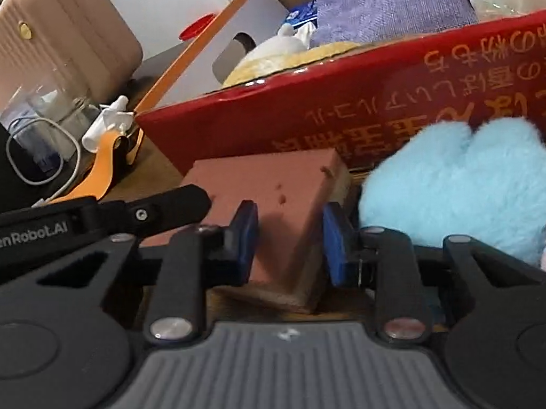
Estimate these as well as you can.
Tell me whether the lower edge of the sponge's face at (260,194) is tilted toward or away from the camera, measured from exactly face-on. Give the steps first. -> Normal (right, down, forward): x=-0.49, y=-0.60, z=-0.64
Result: toward
